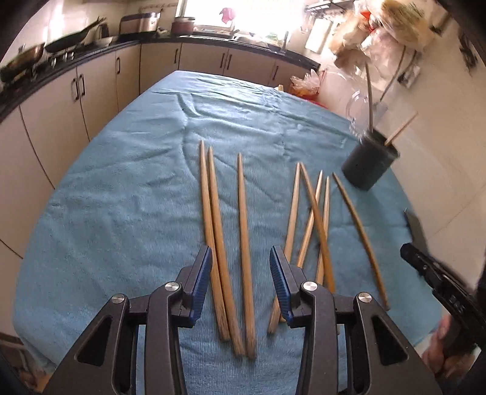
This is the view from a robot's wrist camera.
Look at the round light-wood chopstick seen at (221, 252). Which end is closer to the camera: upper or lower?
lower
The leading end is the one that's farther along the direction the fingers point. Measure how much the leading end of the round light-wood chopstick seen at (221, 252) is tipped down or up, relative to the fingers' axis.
38 degrees up
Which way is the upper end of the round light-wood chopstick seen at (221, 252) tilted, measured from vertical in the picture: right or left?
left
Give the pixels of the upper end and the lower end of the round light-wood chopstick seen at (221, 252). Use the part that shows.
(209, 147) and (239, 355)
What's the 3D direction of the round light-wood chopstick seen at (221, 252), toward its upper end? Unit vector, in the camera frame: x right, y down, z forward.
(-0.18, -0.77, 0.61)
